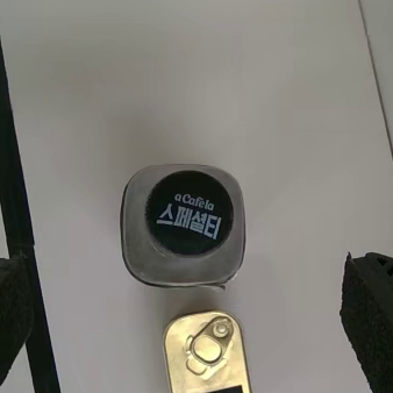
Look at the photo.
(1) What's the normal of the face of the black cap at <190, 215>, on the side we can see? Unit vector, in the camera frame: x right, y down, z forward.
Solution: x=0.05, y=-0.16, z=-0.99
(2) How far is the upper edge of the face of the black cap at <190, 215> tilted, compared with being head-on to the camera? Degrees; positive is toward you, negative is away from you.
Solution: -7
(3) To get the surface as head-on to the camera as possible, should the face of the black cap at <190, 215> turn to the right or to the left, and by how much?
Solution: Turn it 2 degrees to the left
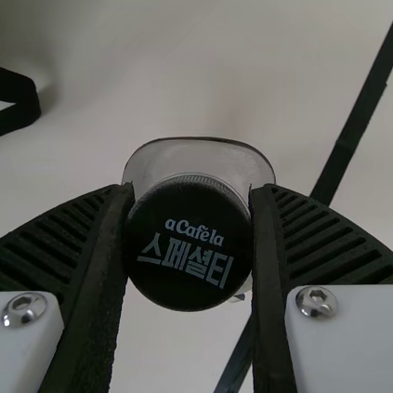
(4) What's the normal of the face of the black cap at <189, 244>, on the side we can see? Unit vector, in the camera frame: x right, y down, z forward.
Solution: x=-0.10, y=0.13, z=-0.99
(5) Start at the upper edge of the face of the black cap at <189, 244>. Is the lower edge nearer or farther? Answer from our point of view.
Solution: Farther
